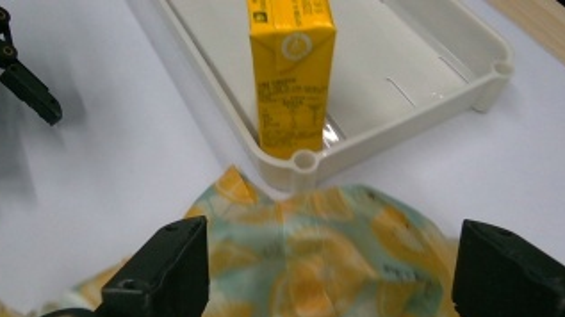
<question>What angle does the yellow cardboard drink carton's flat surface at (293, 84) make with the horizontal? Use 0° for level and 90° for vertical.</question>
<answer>87°</answer>
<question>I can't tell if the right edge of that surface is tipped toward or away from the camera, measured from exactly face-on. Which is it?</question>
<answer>away</answer>
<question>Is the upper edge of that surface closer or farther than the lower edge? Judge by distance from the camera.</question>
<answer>closer</answer>
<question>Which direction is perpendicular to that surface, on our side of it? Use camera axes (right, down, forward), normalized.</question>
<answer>x=0.11, y=0.78, z=-0.62</answer>
